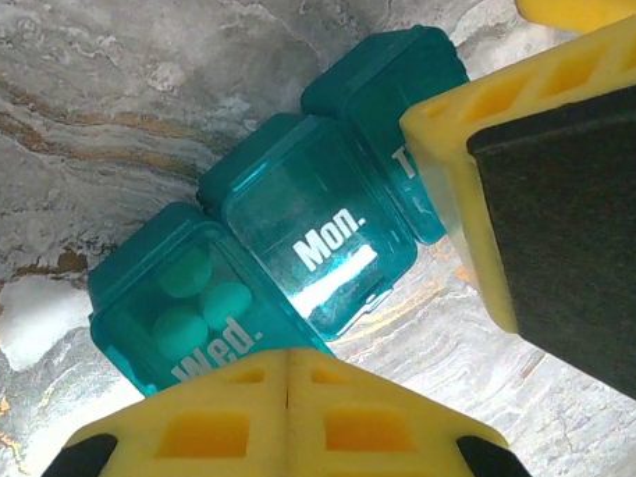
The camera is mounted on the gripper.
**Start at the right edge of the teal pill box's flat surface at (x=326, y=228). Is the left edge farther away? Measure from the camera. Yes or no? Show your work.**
Normal (right, down, forward): x=0.42, y=0.20, z=-0.88
Result: no

